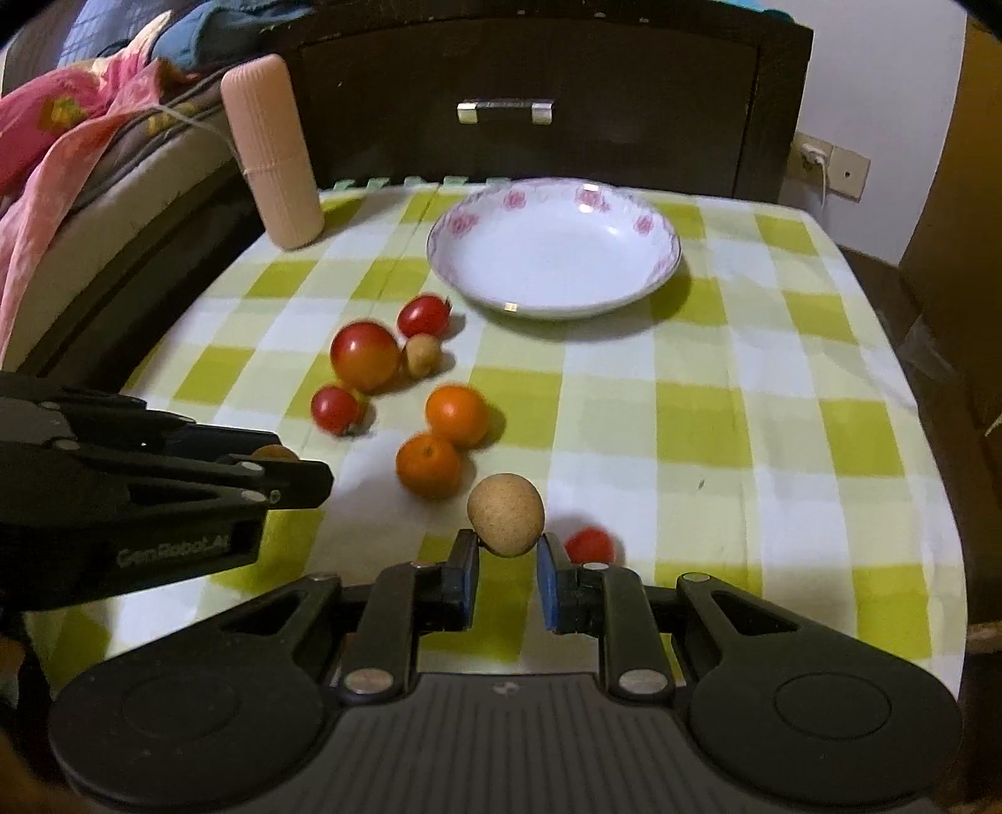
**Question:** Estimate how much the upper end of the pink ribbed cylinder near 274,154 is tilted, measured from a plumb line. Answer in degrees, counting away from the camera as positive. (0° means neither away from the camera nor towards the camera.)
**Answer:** -2

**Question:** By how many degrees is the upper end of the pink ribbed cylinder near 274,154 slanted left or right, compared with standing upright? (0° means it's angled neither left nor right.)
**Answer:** 2 deg right

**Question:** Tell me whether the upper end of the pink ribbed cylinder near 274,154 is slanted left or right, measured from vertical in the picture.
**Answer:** Left

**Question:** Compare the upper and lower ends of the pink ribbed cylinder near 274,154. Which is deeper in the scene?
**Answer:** The lower end

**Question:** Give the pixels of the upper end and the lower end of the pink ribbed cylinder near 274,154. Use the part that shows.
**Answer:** 247,61 and 305,246

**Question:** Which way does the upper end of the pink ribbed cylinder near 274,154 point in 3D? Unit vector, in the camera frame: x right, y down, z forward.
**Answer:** x=-0.05, y=-0.60, z=-0.80

